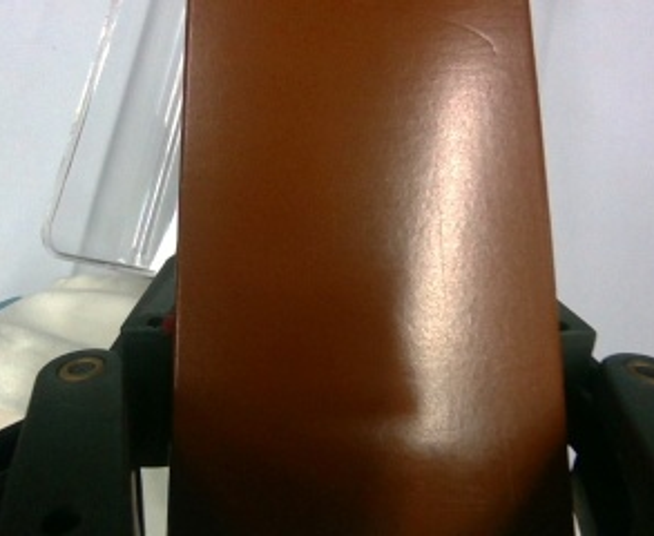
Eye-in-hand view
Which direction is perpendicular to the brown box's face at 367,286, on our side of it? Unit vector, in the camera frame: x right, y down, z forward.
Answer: (0.08, -0.12, -0.99)
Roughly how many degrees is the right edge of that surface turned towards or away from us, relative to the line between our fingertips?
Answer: 0°
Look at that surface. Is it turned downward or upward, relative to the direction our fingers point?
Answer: upward
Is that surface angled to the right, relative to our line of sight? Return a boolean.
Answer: true
